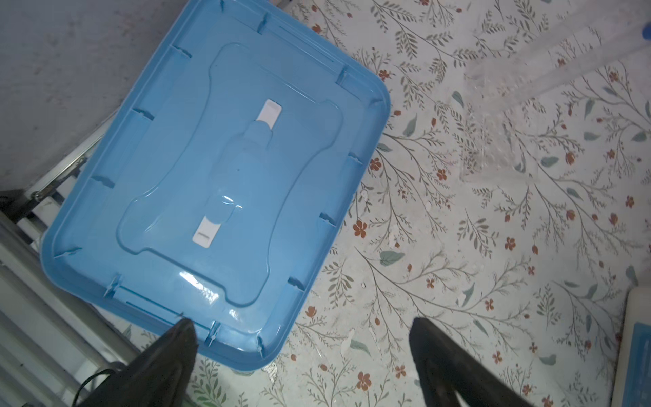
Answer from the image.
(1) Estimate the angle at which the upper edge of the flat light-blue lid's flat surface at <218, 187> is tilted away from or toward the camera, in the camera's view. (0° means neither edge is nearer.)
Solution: Away from the camera by 6 degrees.
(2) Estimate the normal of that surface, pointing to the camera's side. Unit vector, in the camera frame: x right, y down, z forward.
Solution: x=0.23, y=-0.04, z=-0.97
